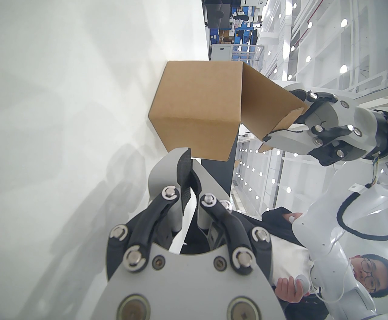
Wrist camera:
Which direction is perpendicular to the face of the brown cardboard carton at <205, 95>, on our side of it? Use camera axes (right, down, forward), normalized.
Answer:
x=-0.04, y=-0.38, z=-0.92
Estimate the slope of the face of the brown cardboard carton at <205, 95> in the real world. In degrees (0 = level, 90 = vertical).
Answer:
87°
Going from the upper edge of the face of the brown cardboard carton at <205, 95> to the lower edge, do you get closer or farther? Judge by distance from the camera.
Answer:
closer
